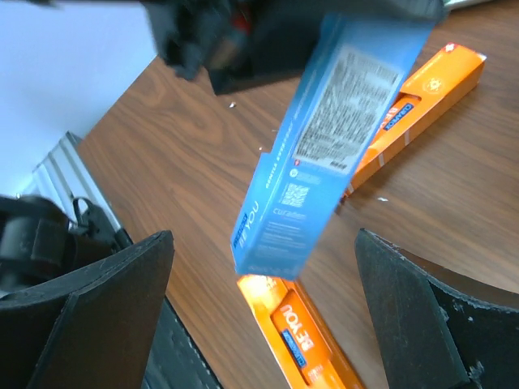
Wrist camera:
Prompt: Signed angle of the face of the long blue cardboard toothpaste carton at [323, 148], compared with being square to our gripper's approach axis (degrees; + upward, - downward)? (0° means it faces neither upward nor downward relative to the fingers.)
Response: 23

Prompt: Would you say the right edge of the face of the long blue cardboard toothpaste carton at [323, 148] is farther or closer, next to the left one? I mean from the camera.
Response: farther

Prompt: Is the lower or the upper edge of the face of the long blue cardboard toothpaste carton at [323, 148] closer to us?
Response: the upper edge

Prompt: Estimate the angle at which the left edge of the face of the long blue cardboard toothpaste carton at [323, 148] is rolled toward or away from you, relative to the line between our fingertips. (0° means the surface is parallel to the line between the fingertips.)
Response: toward me by 10 degrees

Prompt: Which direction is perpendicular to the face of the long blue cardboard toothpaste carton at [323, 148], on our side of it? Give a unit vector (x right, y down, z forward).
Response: [0.16, 0.44, -0.88]

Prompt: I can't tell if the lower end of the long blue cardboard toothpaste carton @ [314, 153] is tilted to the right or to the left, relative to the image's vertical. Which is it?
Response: to the left

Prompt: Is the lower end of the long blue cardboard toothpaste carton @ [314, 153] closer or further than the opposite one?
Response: further

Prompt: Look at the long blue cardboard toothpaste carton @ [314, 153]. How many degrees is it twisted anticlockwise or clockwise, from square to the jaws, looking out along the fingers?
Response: clockwise by 24 degrees

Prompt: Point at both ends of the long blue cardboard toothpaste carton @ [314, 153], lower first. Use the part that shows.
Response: [254, 282] and [385, 1]

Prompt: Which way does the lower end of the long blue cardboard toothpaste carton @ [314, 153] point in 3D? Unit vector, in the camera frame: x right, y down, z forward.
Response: [-0.36, 0.86, 0.37]

